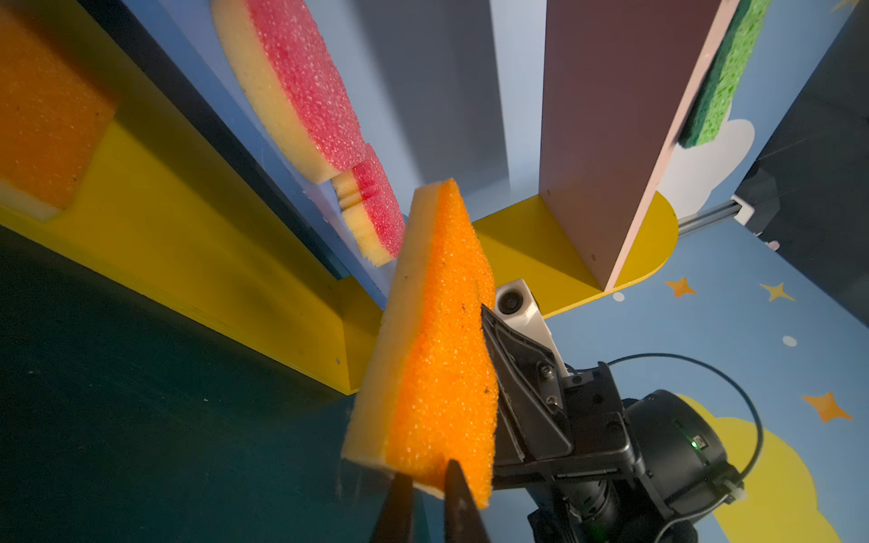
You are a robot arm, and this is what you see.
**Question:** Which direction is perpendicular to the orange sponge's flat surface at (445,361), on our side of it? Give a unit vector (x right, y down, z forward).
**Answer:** (0.87, -0.21, -0.44)

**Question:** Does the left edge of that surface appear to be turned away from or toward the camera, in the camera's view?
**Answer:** toward the camera

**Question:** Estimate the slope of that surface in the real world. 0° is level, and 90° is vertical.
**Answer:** 23°

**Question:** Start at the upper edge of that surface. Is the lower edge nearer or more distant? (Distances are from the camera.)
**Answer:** nearer

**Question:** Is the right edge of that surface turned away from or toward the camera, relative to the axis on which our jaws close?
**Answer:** away from the camera

